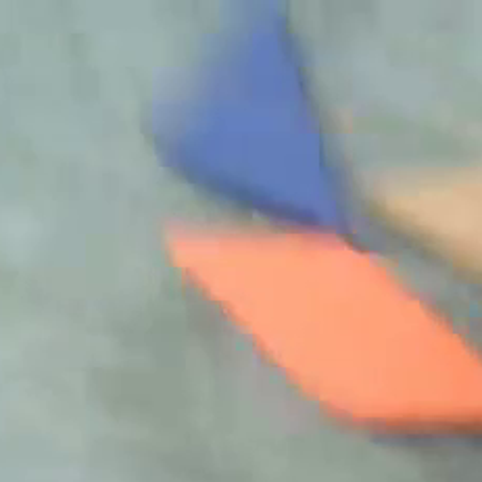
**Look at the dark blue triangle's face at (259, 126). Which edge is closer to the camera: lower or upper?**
the lower edge

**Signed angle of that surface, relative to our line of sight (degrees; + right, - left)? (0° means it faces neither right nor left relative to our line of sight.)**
-17

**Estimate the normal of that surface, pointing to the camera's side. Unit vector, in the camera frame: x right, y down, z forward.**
x=-0.27, y=-0.41, z=-0.87

